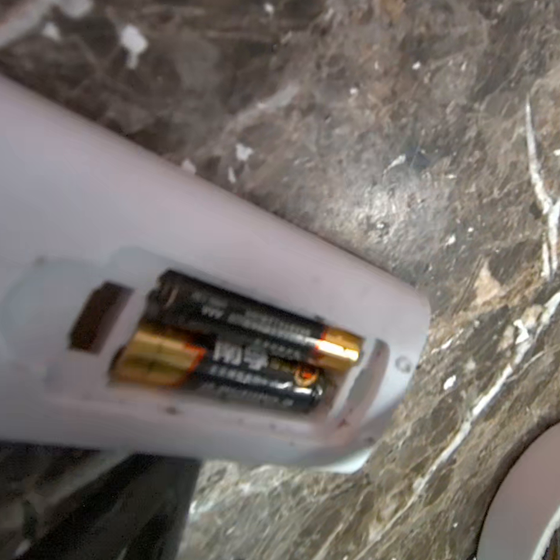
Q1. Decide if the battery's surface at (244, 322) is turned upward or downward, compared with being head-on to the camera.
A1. Down

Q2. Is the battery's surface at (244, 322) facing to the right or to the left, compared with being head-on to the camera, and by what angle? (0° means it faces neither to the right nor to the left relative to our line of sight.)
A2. 12° right

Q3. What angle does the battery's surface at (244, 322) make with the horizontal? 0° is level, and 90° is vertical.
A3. 4°

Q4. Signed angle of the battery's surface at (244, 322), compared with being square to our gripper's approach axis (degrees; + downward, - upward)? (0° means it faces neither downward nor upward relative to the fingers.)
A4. -8

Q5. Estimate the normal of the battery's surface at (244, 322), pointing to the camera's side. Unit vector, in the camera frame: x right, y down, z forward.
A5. [0.25, 0.41, -0.88]

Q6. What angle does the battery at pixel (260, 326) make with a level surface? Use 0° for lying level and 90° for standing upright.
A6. 2°

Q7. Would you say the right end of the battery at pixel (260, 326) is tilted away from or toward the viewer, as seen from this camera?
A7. Away

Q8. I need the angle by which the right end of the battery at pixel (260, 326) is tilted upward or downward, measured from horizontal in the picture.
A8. 18° down

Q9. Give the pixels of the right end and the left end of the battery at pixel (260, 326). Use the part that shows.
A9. (359, 358) and (151, 291)

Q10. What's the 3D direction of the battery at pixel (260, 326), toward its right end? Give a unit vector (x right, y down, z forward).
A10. [0.85, 0.35, 0.40]

